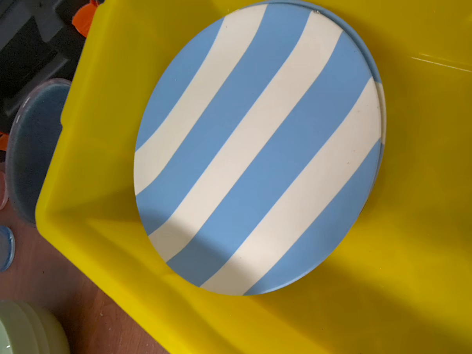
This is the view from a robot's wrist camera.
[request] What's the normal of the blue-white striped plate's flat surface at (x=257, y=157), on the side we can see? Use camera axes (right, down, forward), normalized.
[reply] [-0.52, -0.23, -0.82]
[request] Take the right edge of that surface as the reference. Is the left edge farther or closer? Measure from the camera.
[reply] farther
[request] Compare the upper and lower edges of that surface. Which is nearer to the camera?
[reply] lower
